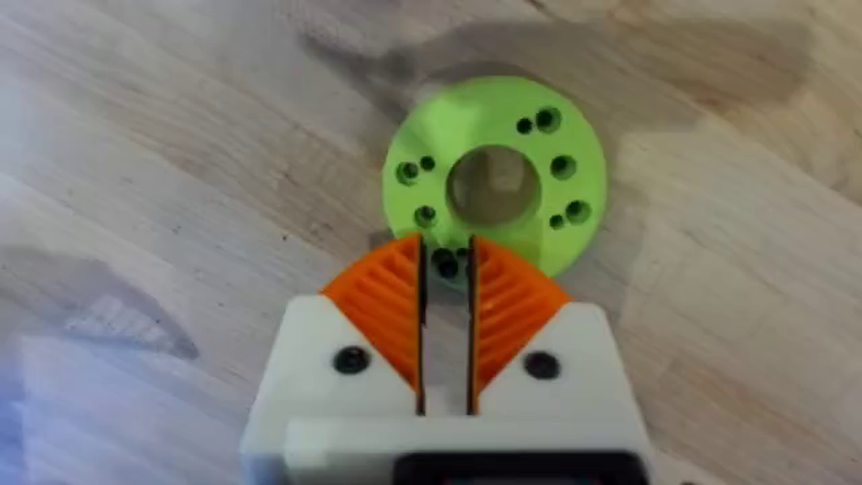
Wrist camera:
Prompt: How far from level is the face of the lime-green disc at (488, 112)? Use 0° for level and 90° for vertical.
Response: 0°

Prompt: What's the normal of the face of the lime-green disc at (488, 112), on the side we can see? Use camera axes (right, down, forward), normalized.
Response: x=-0.08, y=0.23, z=-0.97

